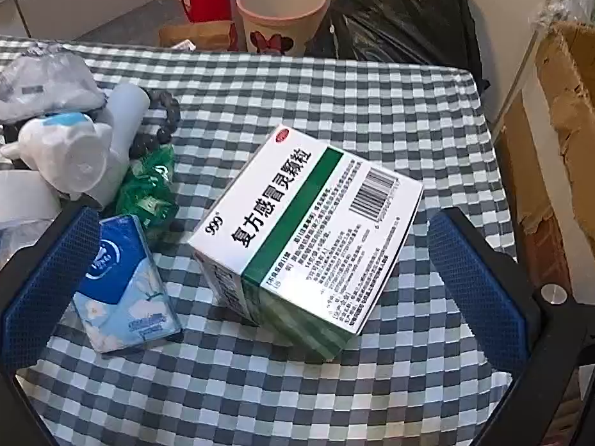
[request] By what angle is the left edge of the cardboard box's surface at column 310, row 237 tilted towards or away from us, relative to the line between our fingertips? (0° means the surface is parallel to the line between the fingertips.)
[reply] 1 deg away
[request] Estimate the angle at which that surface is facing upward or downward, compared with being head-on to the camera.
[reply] 23 deg up
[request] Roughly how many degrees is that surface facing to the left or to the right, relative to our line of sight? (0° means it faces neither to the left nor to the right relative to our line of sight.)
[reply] 4 deg right
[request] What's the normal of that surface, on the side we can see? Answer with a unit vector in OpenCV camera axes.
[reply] x=0.04, y=-0.43, z=-0.90
